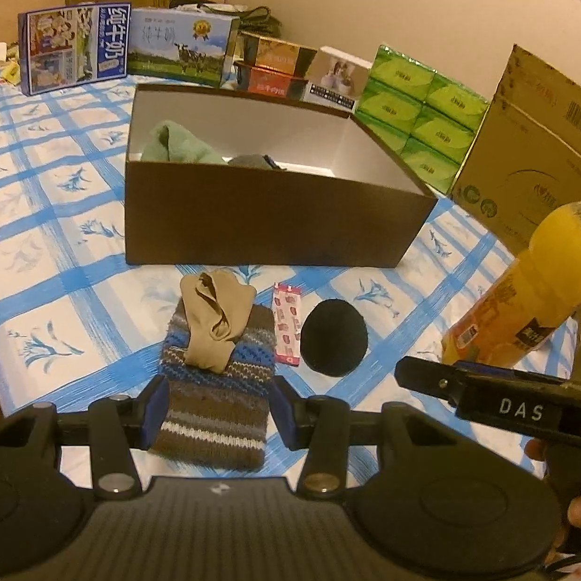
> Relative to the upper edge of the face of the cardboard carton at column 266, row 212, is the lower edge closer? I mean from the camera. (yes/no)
no
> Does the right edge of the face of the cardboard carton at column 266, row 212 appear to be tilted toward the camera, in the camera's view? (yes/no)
no
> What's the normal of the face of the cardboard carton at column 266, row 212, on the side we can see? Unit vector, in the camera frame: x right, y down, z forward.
x=0.28, y=0.76, z=-0.59
